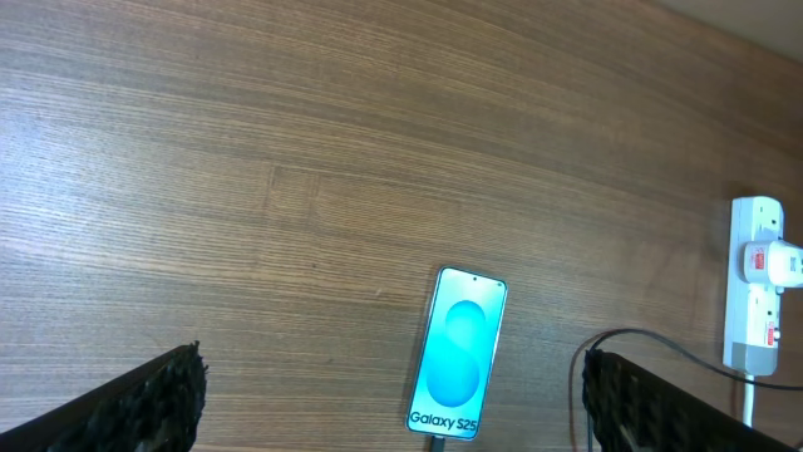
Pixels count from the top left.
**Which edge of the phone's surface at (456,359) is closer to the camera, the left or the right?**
Left.

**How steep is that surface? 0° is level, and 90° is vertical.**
2 degrees.

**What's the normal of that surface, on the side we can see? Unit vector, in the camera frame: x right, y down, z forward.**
[0.26, -0.09, -0.96]

